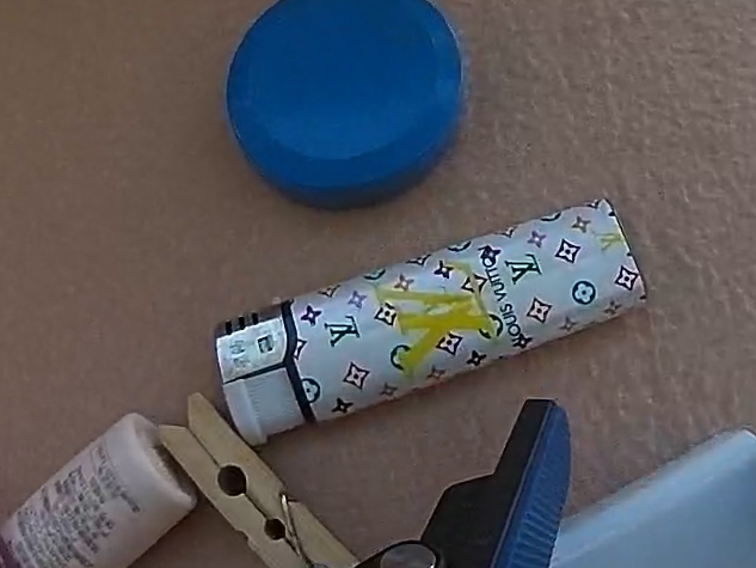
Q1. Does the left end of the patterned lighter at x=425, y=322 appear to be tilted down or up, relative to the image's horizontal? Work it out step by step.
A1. Ends: left x=221, y=397; right x=632, y=246
Result: Down.

